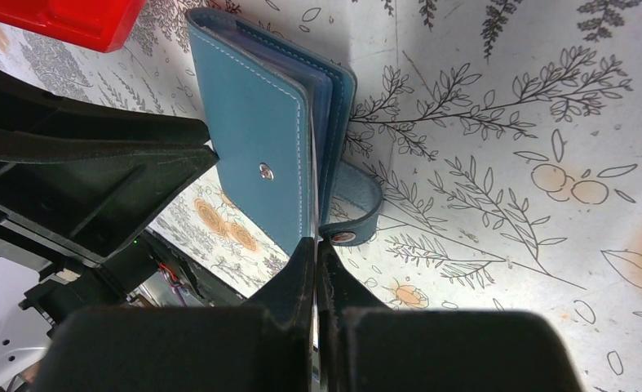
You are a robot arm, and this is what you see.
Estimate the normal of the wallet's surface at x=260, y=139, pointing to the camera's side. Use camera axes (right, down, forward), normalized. (-0.71, 0.49, -0.51)
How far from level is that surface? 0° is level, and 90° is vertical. 8°
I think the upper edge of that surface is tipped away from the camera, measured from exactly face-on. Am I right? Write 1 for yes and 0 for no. 0
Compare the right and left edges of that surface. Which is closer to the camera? The right edge
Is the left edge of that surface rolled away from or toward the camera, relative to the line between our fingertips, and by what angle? Away from the camera by 45°
